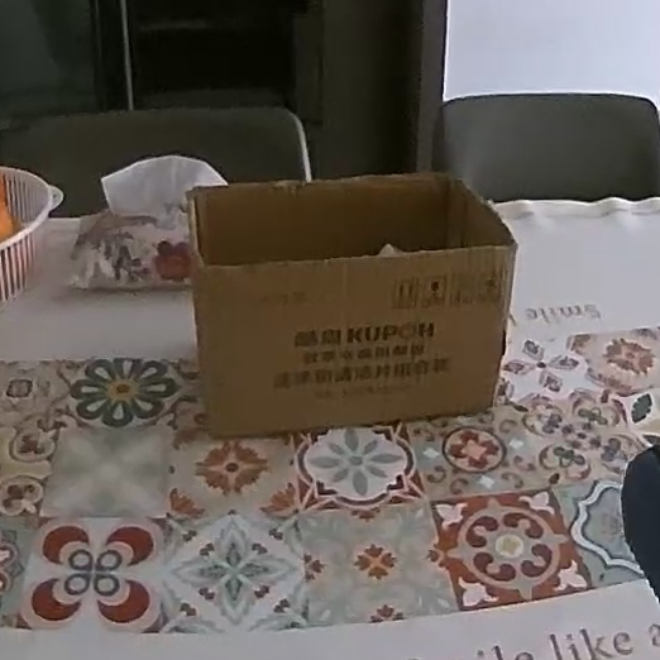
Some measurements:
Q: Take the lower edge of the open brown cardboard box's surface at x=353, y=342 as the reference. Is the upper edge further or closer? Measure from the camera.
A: closer
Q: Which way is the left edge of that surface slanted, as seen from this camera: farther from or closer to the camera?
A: closer to the camera
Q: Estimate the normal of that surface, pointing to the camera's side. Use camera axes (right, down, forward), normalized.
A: (0.17, 0.55, -0.82)
